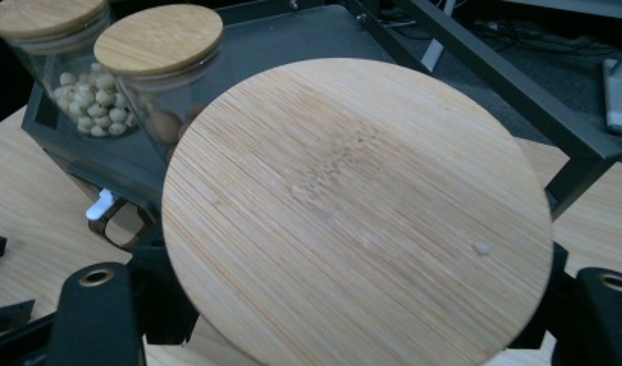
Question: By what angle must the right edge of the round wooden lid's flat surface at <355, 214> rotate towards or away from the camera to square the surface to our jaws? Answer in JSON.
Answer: {"turn": "away", "degrees": 2}

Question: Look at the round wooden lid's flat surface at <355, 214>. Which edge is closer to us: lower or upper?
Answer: the lower edge

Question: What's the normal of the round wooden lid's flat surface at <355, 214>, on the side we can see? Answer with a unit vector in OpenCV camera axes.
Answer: x=0.01, y=-0.48, z=-0.88

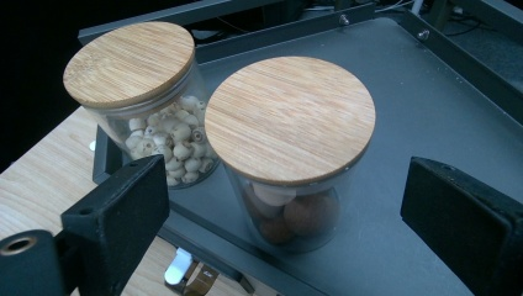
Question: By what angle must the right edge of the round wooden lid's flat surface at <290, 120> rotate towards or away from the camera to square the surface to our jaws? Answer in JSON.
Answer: {"turn": "away", "degrees": 7}

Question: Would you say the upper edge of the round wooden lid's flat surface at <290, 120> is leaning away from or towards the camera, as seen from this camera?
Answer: away

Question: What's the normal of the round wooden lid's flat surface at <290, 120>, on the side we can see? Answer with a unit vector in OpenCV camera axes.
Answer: x=-0.11, y=-0.58, z=-0.81

